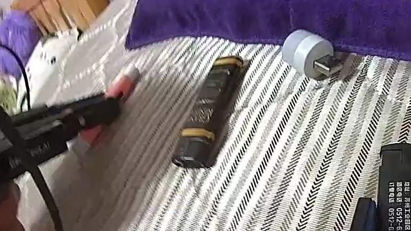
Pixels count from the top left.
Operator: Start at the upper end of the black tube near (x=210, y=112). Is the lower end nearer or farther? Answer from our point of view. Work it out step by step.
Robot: Ends: lower (x=190, y=172); upper (x=233, y=53)
Axis, upper to lower (right, down, forward): [-0.31, 0.79, -0.54]
Result: Nearer
